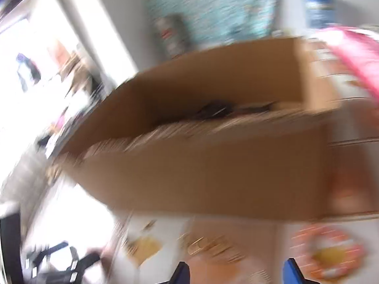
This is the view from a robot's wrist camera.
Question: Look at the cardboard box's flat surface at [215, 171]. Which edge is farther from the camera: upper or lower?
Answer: Lower

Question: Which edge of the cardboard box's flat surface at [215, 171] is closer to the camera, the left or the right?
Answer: Right

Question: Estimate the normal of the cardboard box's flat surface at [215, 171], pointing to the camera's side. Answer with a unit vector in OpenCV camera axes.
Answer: [-0.31, 0.66, -0.69]

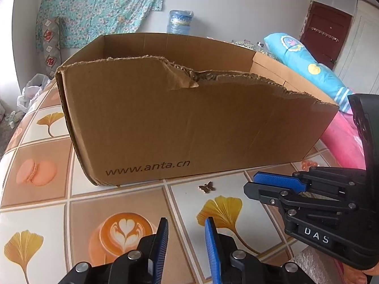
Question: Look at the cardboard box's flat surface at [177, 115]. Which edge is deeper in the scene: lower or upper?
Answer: Lower

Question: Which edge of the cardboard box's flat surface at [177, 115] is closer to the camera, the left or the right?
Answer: Left

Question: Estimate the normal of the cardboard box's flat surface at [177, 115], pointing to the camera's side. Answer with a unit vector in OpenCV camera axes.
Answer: [0.29, 0.68, -0.68]

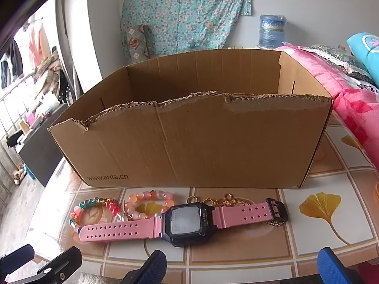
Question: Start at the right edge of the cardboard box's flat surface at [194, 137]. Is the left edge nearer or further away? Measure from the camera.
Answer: Further away

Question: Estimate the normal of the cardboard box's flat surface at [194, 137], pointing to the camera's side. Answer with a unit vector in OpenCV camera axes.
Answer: [-0.16, 0.62, -0.77]

